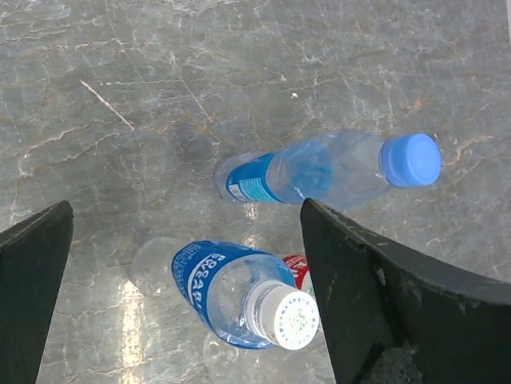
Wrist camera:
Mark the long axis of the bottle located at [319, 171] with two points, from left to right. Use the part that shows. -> [214, 183] and [440, 156]
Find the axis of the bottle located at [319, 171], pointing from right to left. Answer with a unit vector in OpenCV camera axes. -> [-0.69, 0.06, 0.72]
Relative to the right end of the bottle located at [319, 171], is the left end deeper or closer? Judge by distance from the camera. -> deeper
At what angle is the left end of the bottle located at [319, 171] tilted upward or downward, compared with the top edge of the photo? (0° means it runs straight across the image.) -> down by 7 degrees
